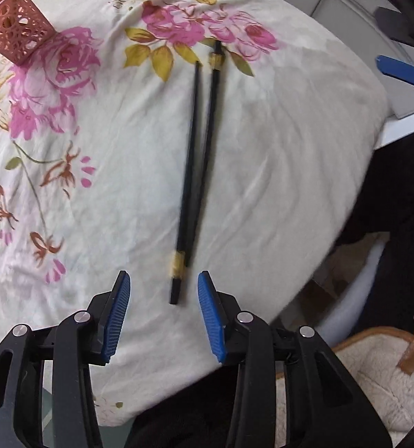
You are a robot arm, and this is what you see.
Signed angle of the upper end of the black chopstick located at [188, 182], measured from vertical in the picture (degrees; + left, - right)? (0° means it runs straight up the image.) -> -6
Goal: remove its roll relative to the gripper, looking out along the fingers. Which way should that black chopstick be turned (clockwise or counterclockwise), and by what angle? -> turn it counterclockwise by 6 degrees
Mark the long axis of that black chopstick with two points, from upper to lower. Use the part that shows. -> [198, 61] and [173, 304]
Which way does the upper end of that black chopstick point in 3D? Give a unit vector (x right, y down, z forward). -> [0.12, -0.99, -0.01]
